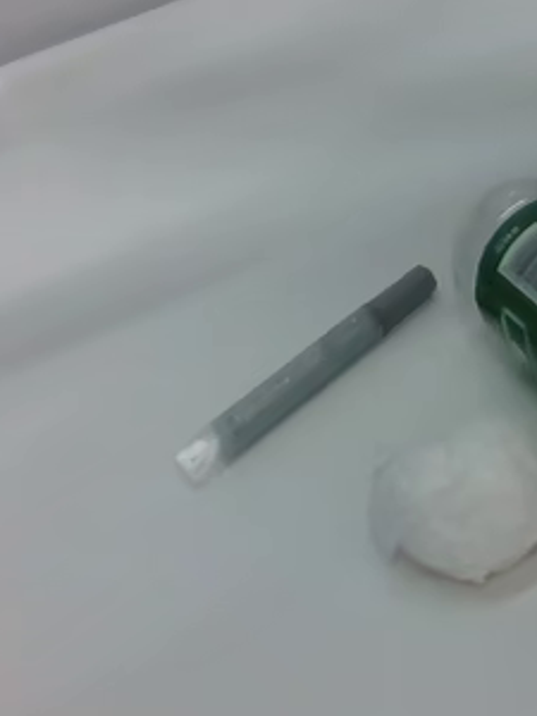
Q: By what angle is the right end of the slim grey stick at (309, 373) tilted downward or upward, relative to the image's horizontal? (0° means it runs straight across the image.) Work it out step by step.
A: Ends: right (432, 274); left (183, 474)
Result: 39° upward
